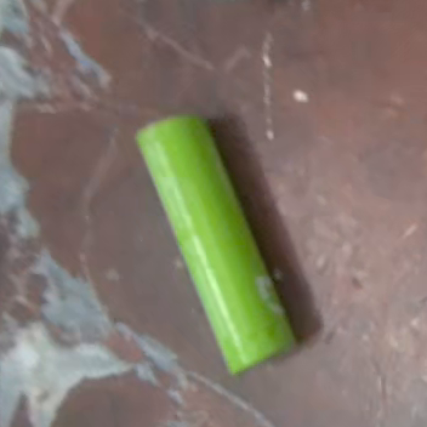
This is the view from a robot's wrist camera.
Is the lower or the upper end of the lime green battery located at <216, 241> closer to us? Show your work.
Ends: upper <165, 119>; lower <266, 361>
Axis, lower to upper (right, down, forward): x=-0.36, y=-0.90, z=0.26
Result: lower
